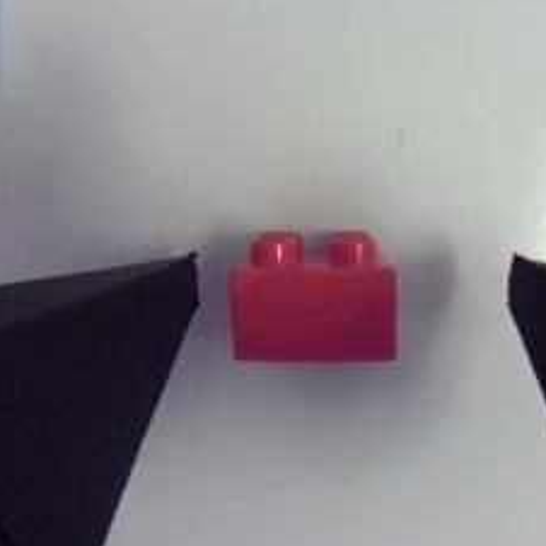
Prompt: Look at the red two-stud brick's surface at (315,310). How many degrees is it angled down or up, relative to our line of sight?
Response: Down by 14 degrees

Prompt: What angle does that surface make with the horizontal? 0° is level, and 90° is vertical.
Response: 2 degrees

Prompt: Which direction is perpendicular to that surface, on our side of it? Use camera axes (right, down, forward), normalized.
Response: x=-0.08, y=0.18, z=-0.98

